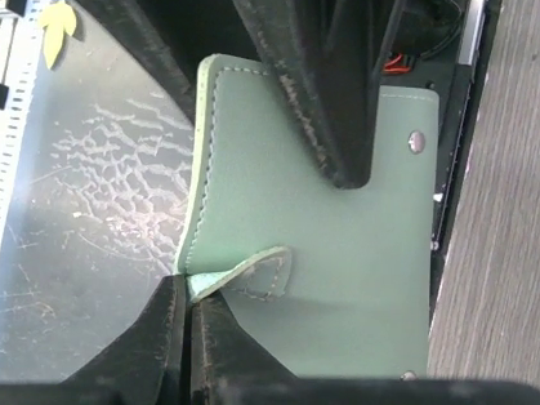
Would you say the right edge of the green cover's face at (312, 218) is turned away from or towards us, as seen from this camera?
Away.
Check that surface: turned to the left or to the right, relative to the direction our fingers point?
Right.
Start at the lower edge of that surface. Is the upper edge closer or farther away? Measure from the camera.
Closer.
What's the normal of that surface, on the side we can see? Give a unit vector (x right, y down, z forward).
(0.50, 0.13, -0.85)
